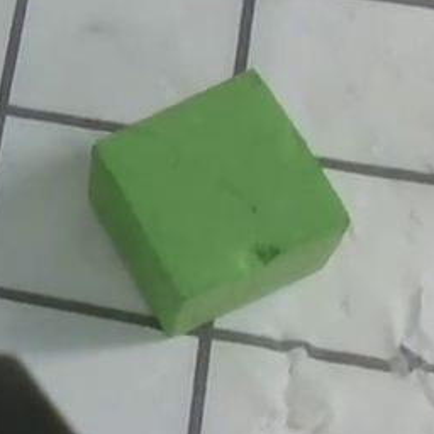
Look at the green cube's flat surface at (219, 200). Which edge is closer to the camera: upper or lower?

Lower

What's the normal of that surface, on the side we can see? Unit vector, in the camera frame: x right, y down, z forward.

[0.10, -0.28, -0.95]

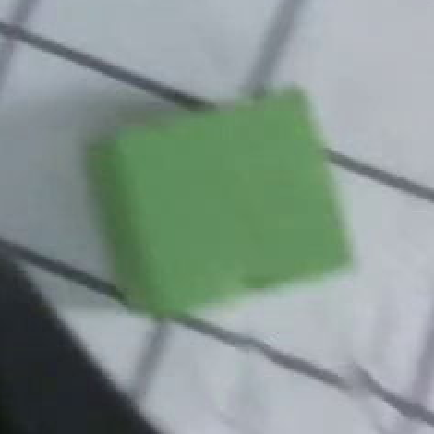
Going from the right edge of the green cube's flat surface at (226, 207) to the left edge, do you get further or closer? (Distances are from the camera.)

Closer

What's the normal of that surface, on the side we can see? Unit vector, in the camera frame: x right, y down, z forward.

[0.20, -0.03, -0.98]

